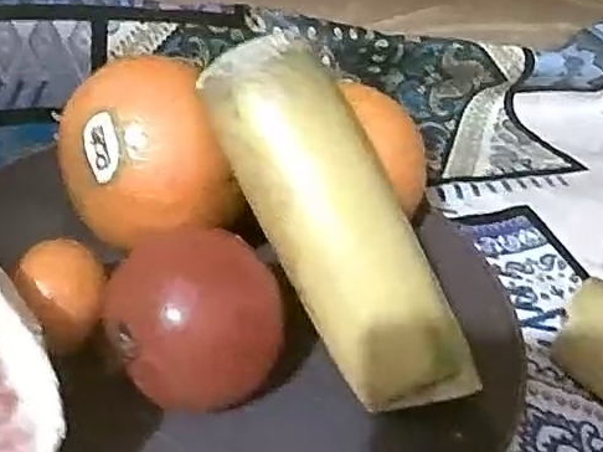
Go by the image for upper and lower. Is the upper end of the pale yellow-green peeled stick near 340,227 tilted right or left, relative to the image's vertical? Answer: Left
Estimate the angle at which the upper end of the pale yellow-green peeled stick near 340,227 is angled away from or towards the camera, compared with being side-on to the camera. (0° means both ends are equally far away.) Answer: 5 deg away from the camera
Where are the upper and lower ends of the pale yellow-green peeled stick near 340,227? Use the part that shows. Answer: 239,45 and 434,412
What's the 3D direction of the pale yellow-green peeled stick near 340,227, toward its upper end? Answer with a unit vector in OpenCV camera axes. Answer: [-0.46, -0.88, 0.11]
